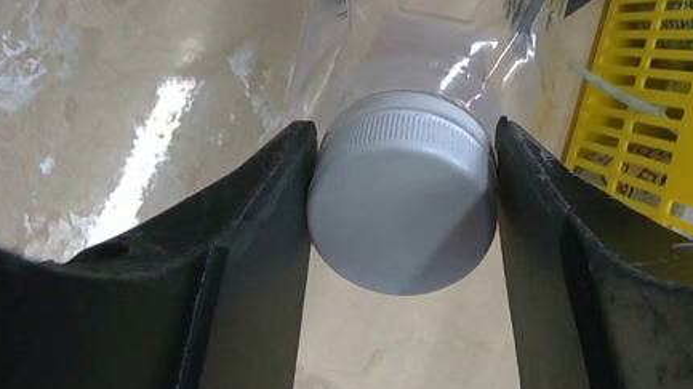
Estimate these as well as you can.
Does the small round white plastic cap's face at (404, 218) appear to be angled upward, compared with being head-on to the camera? no
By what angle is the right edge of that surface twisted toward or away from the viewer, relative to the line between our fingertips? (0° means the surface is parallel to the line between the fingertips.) away from the viewer by 1 degree
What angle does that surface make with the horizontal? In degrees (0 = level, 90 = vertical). 34 degrees
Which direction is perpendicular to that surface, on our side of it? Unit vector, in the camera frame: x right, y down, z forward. x=-0.08, y=0.55, z=-0.83
